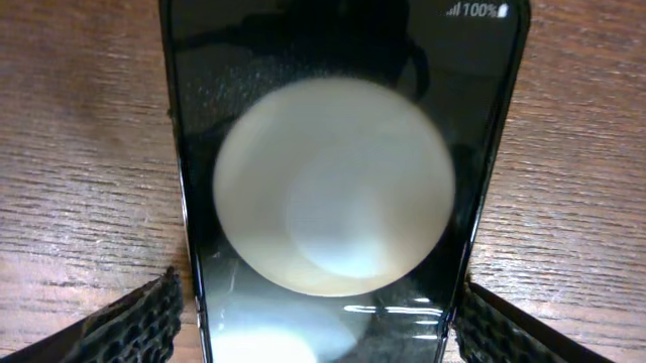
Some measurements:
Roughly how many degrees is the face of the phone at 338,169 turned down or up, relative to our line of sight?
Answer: 19 deg down.
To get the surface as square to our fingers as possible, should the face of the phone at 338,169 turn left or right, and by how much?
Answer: Turn it 1 deg right.
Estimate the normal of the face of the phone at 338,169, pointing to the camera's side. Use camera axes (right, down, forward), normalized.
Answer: x=-0.01, y=0.35, z=-0.94
